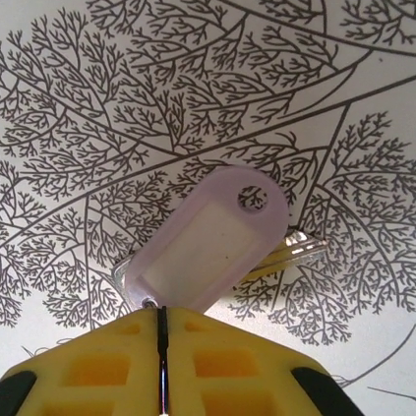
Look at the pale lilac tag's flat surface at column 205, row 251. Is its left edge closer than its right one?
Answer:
Nope.
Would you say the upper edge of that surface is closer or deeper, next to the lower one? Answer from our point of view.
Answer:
Closer.
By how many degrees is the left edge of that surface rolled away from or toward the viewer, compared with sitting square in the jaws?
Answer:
Away by 16°.
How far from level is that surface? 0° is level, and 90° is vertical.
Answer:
4°.
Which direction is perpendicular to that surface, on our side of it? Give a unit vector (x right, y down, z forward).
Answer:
x=-0.15, y=0.38, z=-0.91
